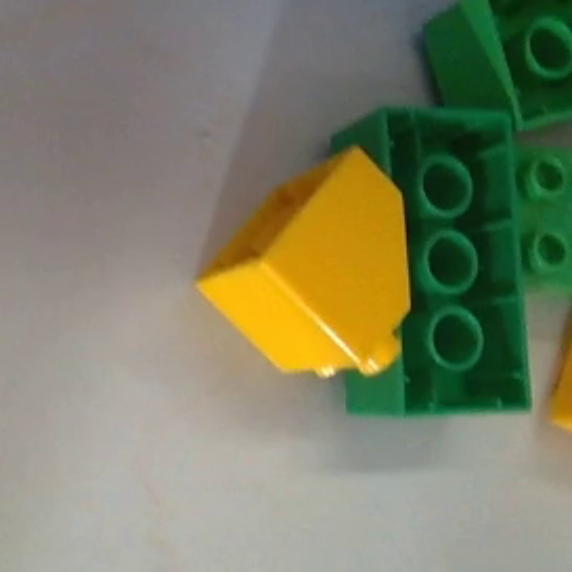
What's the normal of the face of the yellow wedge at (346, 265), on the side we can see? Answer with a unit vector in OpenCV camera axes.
[0.47, -0.14, -0.87]

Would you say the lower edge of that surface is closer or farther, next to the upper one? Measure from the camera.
closer

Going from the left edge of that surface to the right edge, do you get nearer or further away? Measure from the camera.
further away

